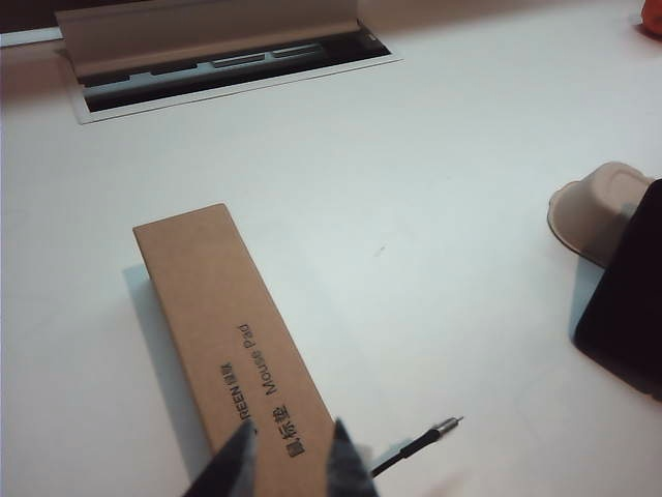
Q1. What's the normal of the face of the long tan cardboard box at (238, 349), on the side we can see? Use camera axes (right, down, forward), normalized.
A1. [0.11, -0.59, -0.80]

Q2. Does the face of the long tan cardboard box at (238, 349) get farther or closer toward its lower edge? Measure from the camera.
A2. closer

